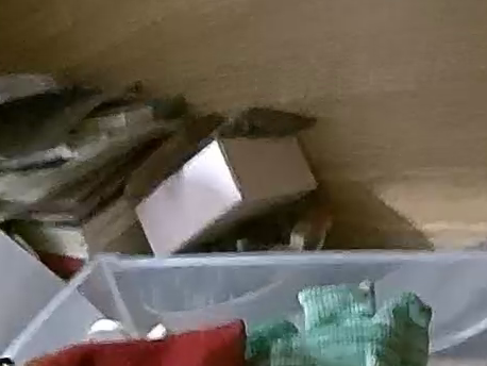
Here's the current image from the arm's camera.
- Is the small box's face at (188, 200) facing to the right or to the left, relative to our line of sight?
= to the left
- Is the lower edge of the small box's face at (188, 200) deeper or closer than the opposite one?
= deeper
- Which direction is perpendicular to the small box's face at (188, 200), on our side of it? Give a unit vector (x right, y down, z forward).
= (-0.57, 0.15, -0.81)
